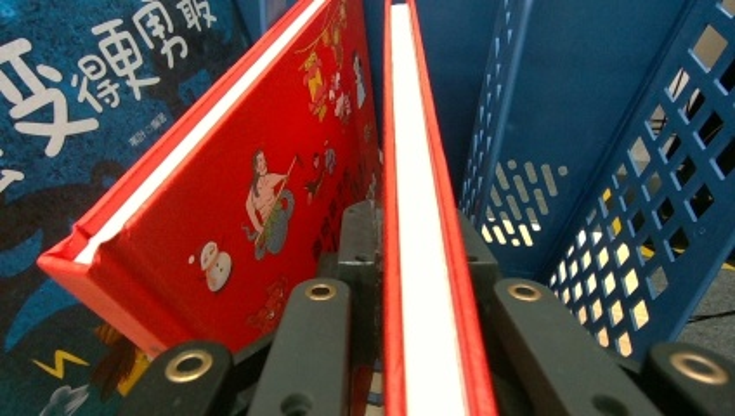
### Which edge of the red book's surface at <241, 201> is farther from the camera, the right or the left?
the right edge

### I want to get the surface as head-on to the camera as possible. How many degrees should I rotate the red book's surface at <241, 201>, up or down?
turn it up by 6°

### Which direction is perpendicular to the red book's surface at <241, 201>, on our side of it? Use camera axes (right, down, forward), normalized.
[0.96, 0.07, -0.26]

